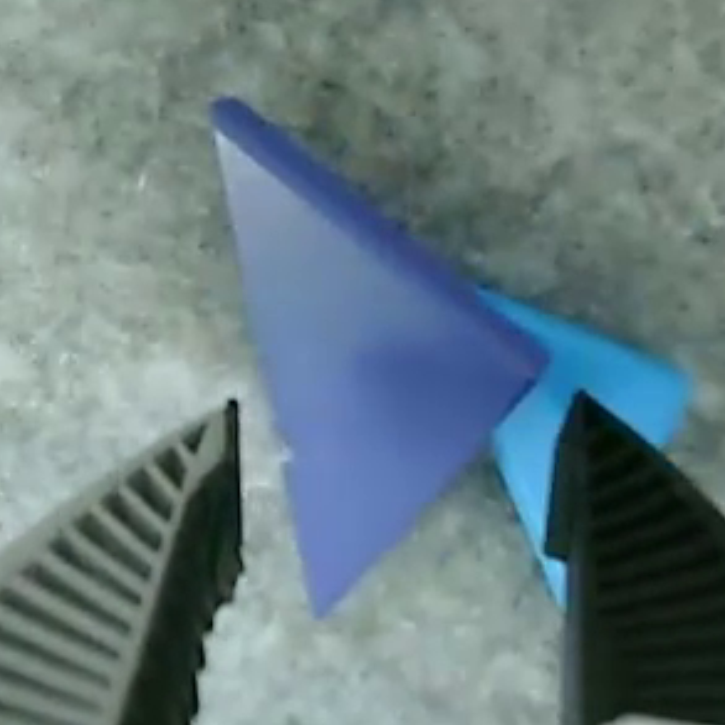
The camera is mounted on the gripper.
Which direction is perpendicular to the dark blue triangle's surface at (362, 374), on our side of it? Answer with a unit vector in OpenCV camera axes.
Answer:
x=-0.15, y=0.33, z=-0.93
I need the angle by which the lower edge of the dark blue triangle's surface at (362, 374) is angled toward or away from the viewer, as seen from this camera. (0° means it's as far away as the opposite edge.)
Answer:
20° away from the viewer.
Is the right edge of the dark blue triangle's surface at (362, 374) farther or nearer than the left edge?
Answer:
Nearer.
